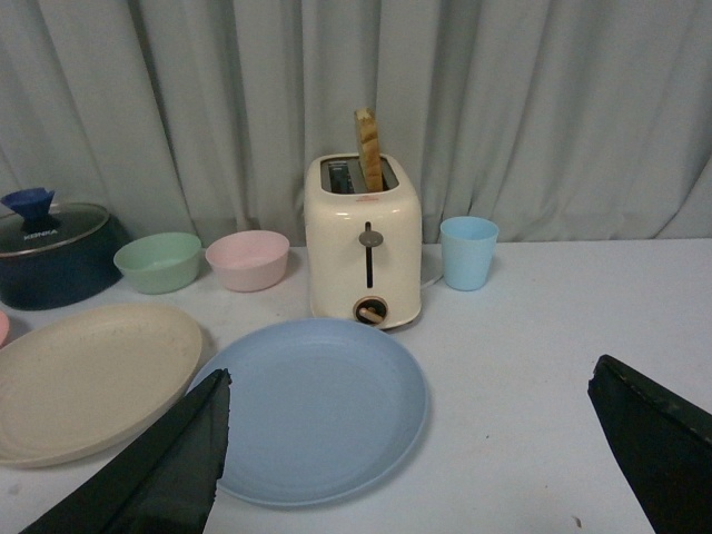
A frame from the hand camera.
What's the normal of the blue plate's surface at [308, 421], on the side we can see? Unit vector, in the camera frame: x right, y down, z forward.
[-0.03, -0.87, -0.50]

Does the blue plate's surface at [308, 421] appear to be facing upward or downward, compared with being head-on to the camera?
up

